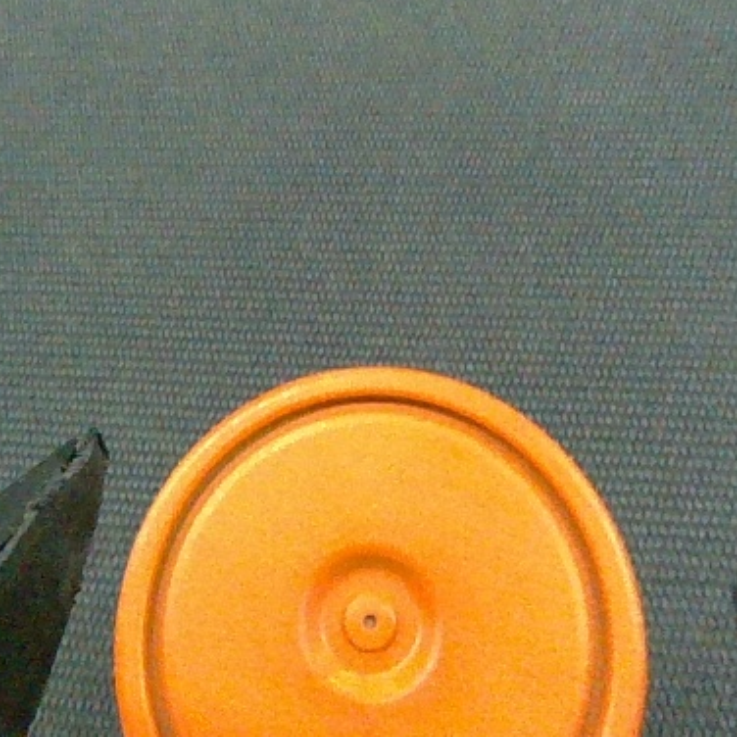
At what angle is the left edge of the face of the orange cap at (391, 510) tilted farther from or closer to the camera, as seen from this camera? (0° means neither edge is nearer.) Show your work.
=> Normal (right, down, forward): (-0.03, -0.23, -0.97)
Result: 0°
